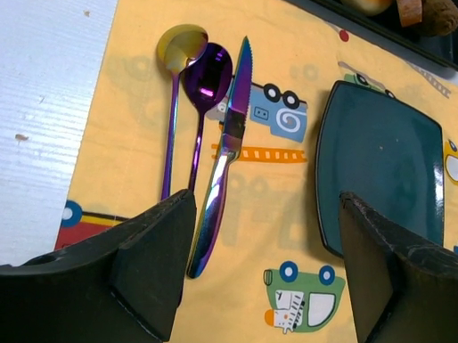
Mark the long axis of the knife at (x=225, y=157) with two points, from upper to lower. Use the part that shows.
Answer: (x=254, y=39) and (x=196, y=278)
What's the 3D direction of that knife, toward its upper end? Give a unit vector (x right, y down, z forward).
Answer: x=0.22, y=-0.94, z=0.25
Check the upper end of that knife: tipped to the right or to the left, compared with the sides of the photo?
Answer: right
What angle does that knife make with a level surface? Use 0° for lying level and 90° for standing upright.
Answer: 1°
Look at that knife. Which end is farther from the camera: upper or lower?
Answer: upper
